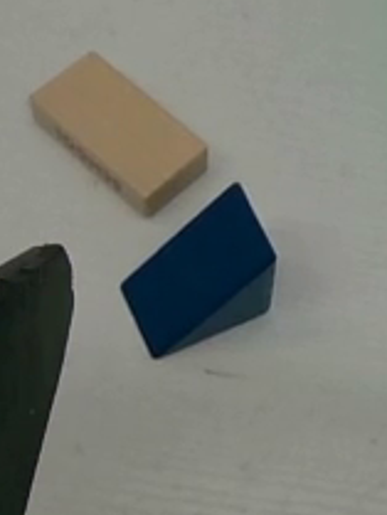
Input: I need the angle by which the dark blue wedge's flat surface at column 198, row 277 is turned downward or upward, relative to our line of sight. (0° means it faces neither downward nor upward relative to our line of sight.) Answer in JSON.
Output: {"direction": "up", "degrees": 2}
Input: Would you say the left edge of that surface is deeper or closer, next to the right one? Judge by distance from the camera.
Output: deeper
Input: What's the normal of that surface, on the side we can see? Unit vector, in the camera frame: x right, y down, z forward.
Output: [-0.59, -0.04, -0.81]
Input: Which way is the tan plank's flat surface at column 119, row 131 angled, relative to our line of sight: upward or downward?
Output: up
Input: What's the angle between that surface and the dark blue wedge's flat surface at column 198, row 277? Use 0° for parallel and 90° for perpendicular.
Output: 40 degrees
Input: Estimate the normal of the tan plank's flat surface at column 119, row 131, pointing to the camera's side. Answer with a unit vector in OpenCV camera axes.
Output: [-0.03, -0.41, -0.91]
